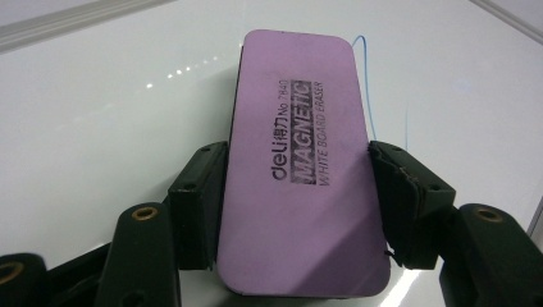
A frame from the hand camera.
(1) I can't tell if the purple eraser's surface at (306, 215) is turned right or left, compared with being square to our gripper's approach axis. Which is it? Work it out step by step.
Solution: Normal (right, down, forward): x=0.13, y=-0.43, z=-0.89
Fingers: x=0.00, y=-0.30, z=0.95
Result: right
